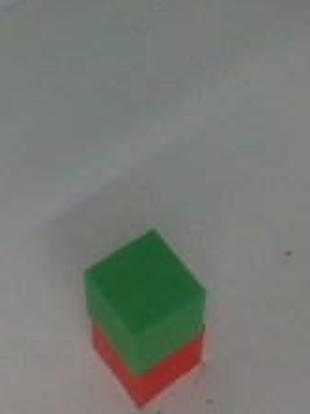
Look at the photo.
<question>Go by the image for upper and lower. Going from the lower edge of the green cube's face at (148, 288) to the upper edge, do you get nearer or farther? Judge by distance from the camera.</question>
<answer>farther</answer>
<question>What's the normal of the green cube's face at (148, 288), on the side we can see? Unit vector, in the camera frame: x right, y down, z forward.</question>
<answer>(-0.01, -0.57, -0.82)</answer>
